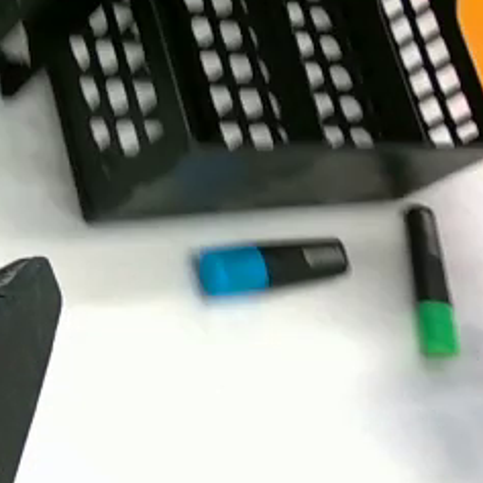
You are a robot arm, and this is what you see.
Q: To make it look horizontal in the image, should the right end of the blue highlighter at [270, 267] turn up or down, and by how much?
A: turn it down by 8 degrees
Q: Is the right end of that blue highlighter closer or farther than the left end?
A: farther
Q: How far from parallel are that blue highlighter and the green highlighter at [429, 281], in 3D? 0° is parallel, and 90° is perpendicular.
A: 74 degrees
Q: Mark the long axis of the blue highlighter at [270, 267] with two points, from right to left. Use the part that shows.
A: [347, 256] and [193, 278]
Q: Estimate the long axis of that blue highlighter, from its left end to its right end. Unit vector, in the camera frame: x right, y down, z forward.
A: x=0.75, y=-0.08, z=0.66
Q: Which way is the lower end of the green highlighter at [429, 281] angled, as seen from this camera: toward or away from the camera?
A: toward the camera
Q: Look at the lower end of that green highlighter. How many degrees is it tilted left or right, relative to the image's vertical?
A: right by 9 degrees
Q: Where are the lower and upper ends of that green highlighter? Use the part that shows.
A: [442, 359] and [417, 205]
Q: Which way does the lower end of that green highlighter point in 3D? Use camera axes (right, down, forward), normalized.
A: x=0.06, y=0.93, z=-0.37
